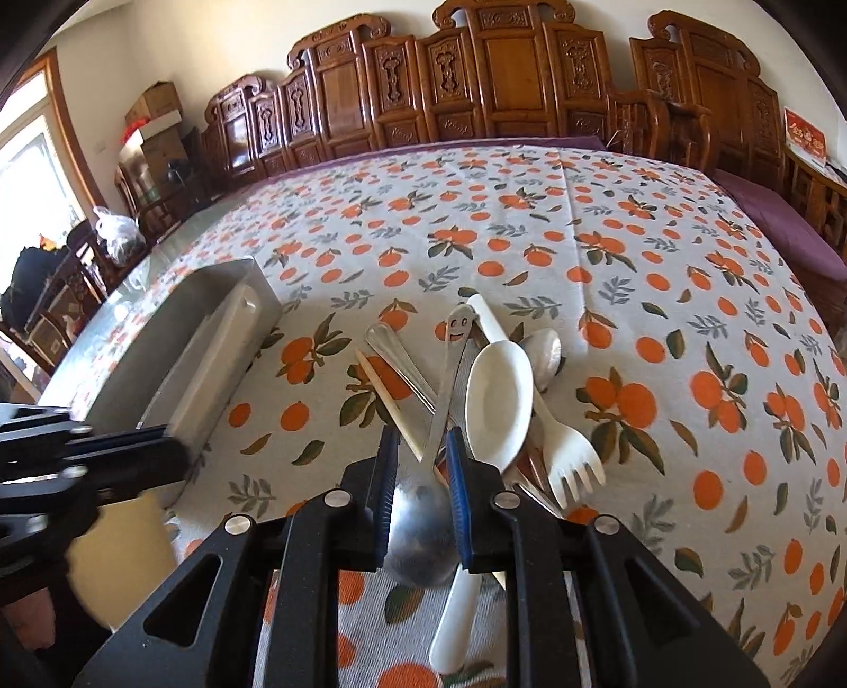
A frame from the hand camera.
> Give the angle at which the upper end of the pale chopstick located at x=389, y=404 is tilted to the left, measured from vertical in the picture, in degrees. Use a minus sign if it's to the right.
31
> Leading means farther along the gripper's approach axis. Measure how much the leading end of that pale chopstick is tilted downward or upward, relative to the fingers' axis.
29° upward.
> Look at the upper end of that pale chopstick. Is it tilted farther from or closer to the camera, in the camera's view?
Farther from the camera.
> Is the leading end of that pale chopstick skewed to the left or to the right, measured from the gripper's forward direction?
To the left.
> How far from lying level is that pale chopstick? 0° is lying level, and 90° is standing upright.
1°.
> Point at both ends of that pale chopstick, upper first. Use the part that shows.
x=356, y=348 and x=423, y=458
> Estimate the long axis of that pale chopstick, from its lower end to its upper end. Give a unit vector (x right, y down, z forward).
x=-0.48, y=-0.58, z=0.65
